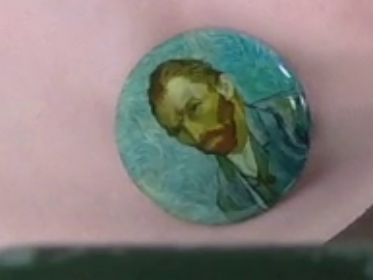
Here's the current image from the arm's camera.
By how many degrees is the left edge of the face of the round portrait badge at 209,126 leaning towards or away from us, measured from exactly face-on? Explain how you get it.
Normal (right, down, forward): (-0.38, 0.13, -0.92)
Result: away from us by 21 deg
